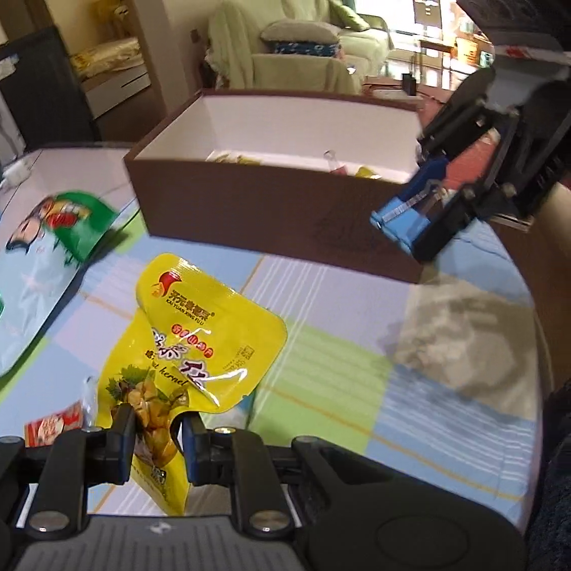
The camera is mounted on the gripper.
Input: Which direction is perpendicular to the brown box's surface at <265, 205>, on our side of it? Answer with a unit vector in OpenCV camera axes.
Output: (-0.26, 0.71, -0.66)
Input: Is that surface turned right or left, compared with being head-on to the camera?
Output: left
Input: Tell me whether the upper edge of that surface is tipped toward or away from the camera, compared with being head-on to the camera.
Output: toward
